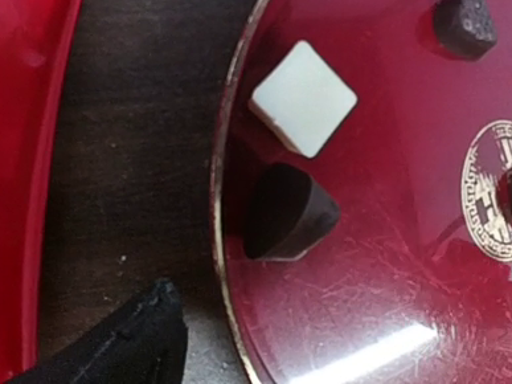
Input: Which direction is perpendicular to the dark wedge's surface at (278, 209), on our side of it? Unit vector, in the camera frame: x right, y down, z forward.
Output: [-0.79, -0.34, -0.51]
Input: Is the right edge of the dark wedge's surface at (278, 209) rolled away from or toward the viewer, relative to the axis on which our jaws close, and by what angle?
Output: 42 deg toward the viewer
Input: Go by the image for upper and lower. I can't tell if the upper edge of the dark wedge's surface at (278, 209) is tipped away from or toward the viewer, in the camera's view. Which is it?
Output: away from the viewer
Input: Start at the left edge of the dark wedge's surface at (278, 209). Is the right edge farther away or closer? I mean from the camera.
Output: closer
